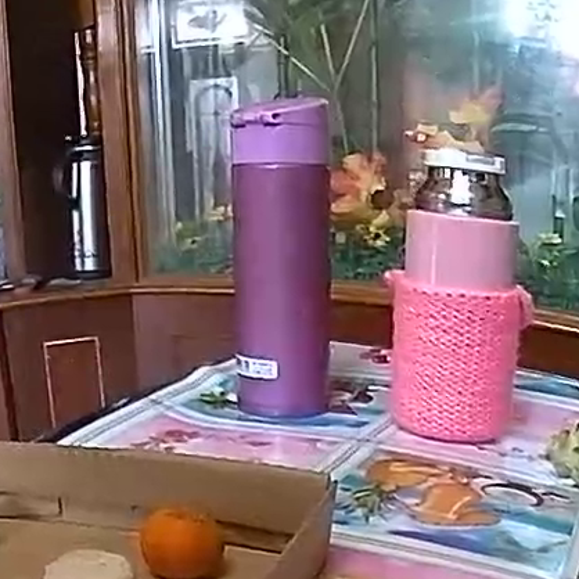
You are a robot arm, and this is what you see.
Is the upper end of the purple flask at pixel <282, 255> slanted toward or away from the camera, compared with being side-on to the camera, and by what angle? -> toward by 3 deg
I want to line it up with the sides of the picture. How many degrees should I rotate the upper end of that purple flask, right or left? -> 0 deg
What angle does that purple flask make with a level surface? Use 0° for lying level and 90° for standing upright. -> 89 deg
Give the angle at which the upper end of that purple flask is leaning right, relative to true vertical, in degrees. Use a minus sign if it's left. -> 0
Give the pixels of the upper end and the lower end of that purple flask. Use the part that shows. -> <279, 97> and <282, 417>
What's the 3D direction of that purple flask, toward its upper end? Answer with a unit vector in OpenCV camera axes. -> (0.01, -1.00, -0.10)
